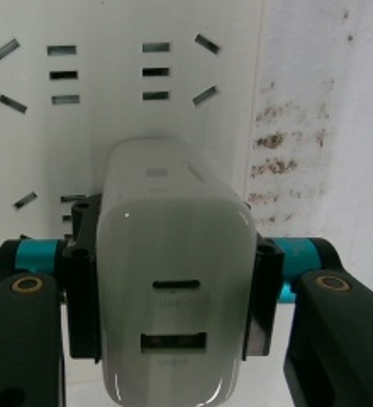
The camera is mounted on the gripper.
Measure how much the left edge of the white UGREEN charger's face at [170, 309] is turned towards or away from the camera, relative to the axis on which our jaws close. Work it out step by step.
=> Normal (right, down, forward): x=0.19, y=0.32, z=-0.93
Line between the fingertips: x=0.98, y=0.01, z=0.19
Result: 1 degree towards
